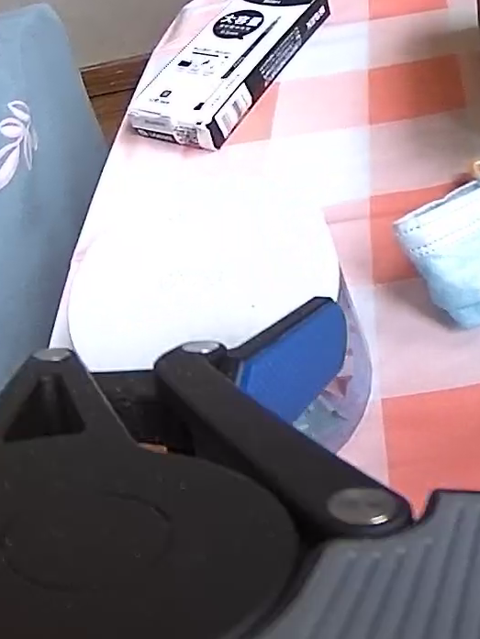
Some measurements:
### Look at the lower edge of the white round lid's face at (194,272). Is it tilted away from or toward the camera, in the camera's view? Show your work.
Normal (right, down, forward): [-0.33, -0.57, -0.75]
Result: toward

